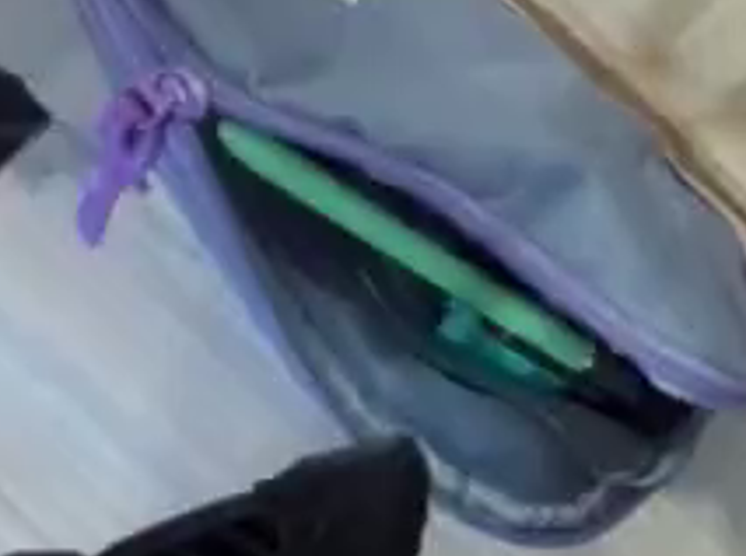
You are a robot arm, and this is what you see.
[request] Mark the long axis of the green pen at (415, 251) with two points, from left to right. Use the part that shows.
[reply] (218, 128) and (597, 365)
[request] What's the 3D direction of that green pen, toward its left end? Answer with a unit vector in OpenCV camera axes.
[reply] (-0.80, -0.49, -0.33)
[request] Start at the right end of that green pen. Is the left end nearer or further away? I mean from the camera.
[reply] Nearer
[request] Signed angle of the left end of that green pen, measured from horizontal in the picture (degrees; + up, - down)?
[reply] 32
